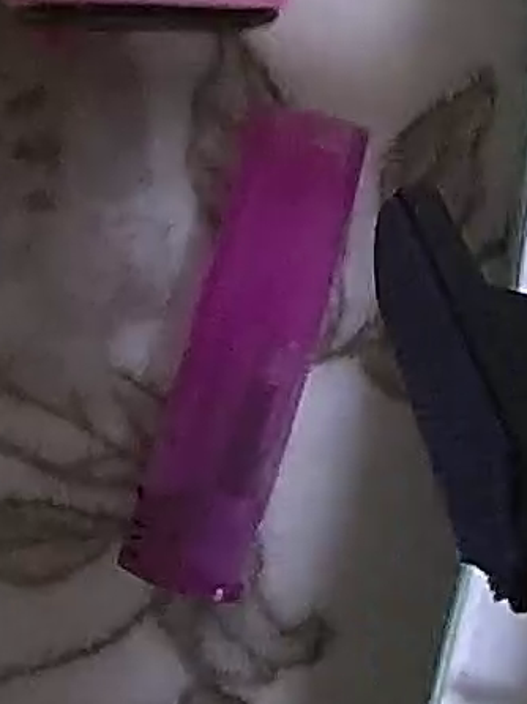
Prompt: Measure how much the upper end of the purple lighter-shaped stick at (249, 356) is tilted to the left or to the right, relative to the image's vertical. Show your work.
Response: Ends: upper (317, 111); lower (174, 597)
Result: 16 degrees to the right.

